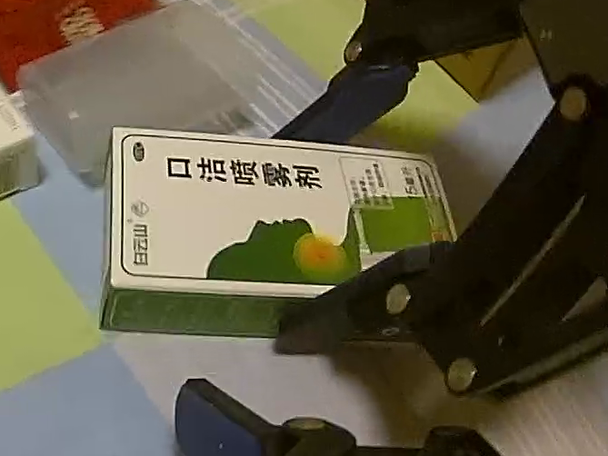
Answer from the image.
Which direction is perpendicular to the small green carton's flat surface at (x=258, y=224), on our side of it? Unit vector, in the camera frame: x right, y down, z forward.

[0.33, -0.48, -0.81]

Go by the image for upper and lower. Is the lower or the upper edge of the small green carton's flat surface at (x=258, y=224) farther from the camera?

the upper edge

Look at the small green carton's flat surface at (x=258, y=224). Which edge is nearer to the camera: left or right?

the left edge

